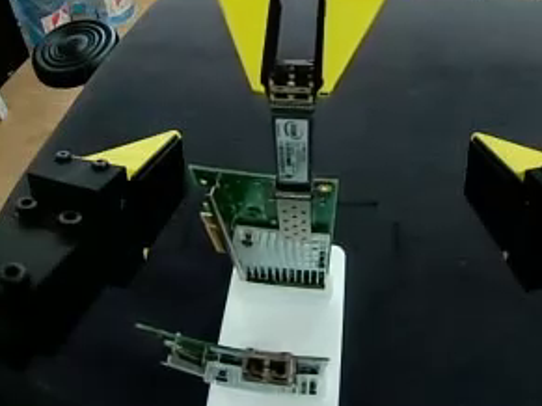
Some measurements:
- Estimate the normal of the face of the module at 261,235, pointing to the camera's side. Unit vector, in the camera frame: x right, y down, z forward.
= (-0.17, 0.81, -0.56)
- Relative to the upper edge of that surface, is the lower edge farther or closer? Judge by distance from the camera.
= Farther.
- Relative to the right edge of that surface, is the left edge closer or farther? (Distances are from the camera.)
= Farther.
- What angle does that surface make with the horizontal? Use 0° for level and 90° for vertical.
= 85 degrees.
